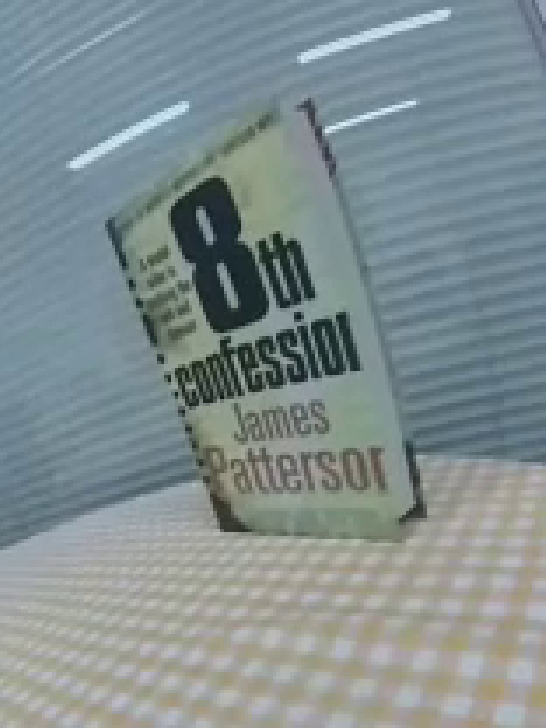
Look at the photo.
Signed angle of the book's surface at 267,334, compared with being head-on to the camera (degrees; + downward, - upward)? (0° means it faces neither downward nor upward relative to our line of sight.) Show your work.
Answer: Normal (right, down, forward): x=-0.63, y=0.25, z=-0.73
Result: 16
